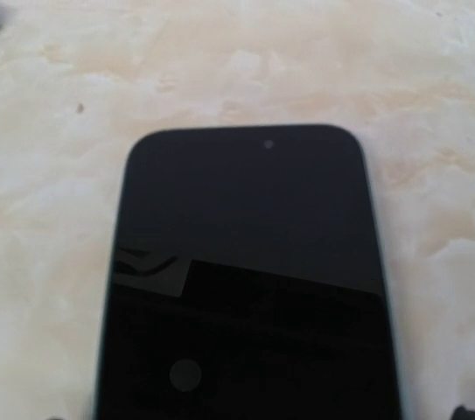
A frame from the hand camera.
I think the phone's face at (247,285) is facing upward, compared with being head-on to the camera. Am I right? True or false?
True.

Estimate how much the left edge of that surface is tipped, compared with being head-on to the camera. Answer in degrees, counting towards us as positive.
-3

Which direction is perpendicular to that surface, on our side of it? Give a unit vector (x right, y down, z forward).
x=-0.07, y=-0.53, z=-0.84

